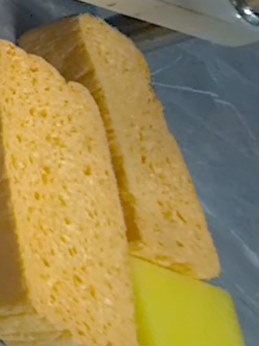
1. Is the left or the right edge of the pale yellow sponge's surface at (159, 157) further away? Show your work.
Normal (right, down, forward): x=0.87, y=-0.25, z=-0.42
Result: Right.
